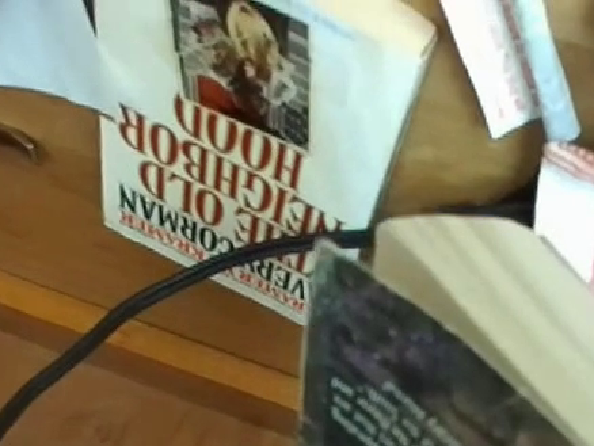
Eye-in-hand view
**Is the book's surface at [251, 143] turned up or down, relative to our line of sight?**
Down.

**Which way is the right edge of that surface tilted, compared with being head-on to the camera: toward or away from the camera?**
Toward the camera.

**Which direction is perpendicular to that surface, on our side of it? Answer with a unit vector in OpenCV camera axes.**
[-0.44, 0.69, -0.58]

